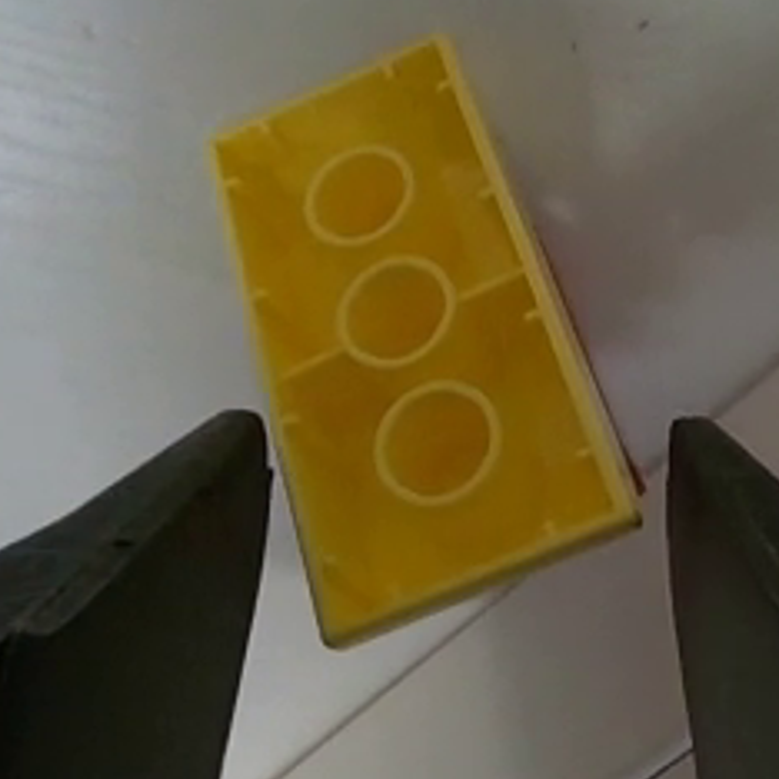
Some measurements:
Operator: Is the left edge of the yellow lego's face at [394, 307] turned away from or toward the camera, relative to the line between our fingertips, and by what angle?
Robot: Away by 15°.
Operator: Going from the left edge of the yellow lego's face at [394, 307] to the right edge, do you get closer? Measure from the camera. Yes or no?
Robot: Yes.
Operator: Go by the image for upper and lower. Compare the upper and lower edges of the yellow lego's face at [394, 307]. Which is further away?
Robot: Upper.
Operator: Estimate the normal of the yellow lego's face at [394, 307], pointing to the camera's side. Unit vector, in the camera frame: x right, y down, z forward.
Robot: (-0.35, -0.39, -0.85)
